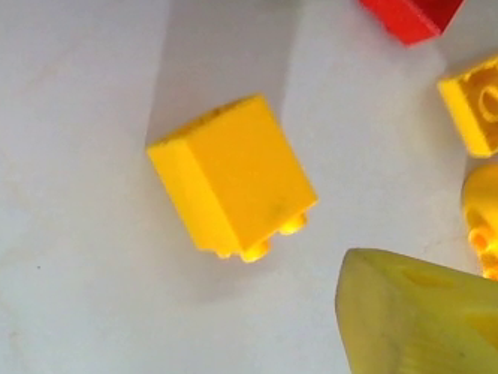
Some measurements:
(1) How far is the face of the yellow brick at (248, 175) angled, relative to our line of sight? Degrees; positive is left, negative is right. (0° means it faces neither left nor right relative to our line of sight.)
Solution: -30
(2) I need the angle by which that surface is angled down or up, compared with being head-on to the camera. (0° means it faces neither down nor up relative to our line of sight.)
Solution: Up by 5 deg.
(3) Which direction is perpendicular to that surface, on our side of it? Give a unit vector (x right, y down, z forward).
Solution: (0.49, -0.06, -0.87)
